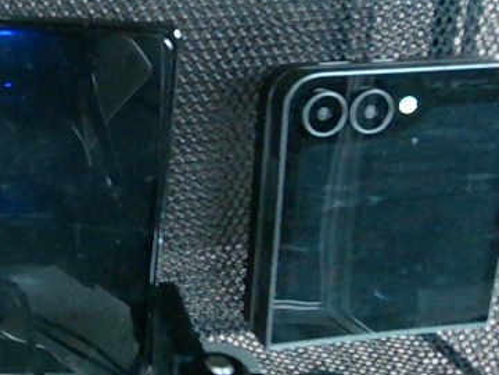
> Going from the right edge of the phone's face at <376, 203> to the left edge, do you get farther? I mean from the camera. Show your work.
Normal (right, down, forward): (0.42, 0.38, -0.82)
Result: nope
